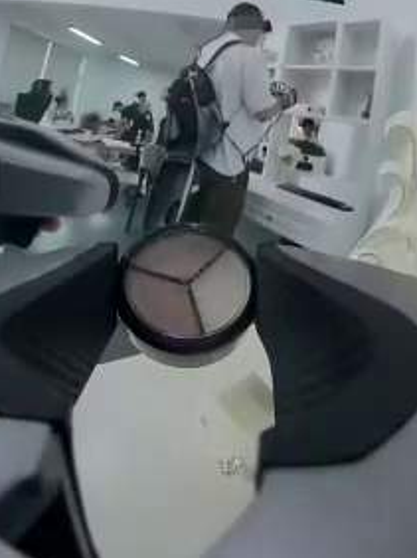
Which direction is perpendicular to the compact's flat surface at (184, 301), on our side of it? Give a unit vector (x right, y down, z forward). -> x=0.15, y=-0.01, z=-0.99
